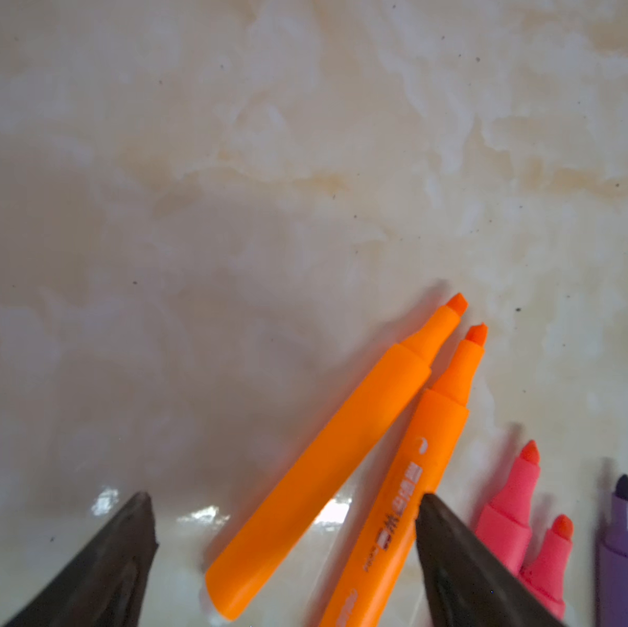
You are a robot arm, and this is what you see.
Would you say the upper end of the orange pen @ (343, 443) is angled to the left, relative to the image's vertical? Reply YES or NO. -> NO
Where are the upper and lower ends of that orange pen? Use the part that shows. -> (463, 296) and (204, 613)
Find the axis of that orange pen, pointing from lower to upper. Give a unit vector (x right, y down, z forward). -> x=0.67, y=-0.73, z=0.15
